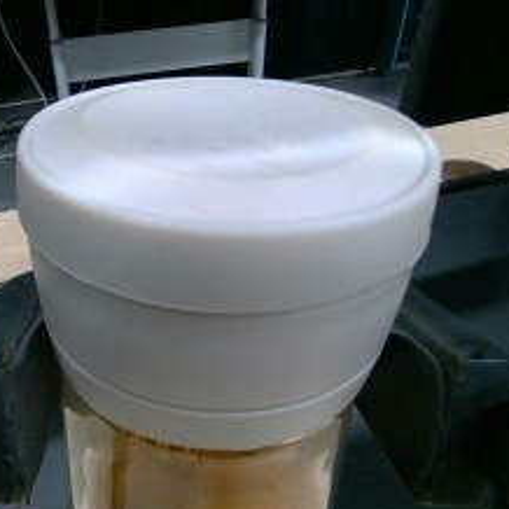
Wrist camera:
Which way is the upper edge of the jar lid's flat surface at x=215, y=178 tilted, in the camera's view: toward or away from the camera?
Away.
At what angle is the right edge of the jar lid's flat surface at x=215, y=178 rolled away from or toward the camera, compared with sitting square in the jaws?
0 degrees.
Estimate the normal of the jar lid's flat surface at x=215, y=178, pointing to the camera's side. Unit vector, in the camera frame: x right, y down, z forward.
x=0.12, y=-0.80, z=-0.59
